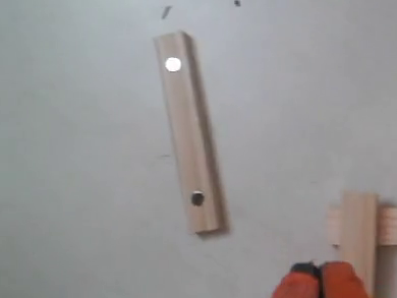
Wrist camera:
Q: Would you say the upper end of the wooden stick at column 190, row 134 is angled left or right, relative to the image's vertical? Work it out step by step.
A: Ends: upper column 171, row 32; lower column 208, row 231
Result: Left.
